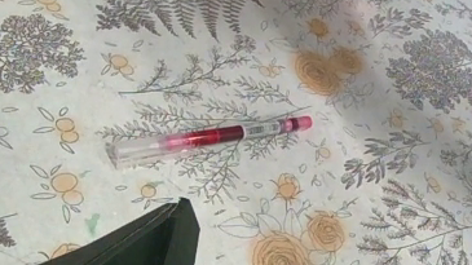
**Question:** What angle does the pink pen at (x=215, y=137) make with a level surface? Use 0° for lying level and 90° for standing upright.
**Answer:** 1°.

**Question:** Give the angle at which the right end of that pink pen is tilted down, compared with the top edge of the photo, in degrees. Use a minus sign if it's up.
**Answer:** -9

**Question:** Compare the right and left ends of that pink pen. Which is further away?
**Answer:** The right end.

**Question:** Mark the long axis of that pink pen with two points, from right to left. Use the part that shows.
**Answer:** (x=312, y=121) and (x=110, y=154)

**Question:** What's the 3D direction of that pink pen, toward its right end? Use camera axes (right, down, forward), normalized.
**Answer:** x=0.85, y=-0.14, z=0.50

